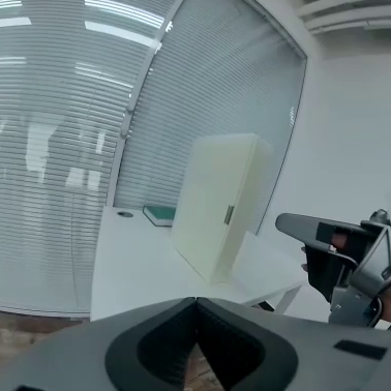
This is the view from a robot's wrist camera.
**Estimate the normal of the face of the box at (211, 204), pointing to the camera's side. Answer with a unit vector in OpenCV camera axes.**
x=-0.81, y=-0.17, z=-0.56

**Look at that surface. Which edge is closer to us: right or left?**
Right.

